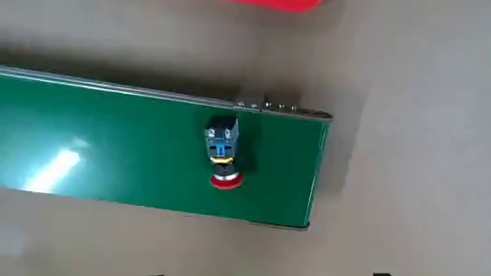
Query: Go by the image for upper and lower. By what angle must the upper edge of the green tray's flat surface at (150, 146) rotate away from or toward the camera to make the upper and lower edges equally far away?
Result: Turn it 27 degrees away from the camera
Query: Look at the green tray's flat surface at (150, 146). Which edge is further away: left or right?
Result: The left edge
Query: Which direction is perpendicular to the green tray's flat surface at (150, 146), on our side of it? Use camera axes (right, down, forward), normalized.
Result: [-0.13, 0.40, -0.91]
